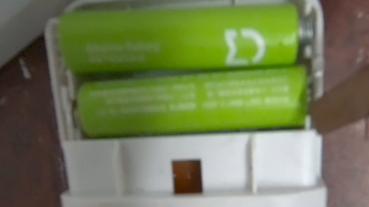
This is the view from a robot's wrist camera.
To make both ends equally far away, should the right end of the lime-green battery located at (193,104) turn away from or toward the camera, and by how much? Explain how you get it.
Ends: right (307,100); left (76,109)
Axis, left to right (right, down, forward): x=0.99, y=-0.04, z=-0.13
Result: Turn it 7° away from the camera.
